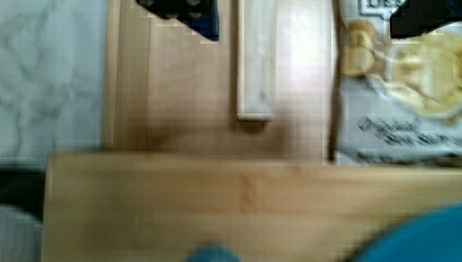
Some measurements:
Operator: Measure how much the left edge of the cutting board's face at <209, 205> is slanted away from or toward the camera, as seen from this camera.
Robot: 3 degrees away
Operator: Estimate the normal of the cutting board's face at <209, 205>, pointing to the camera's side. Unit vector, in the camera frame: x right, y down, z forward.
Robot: (0.00, -0.03, -1.00)
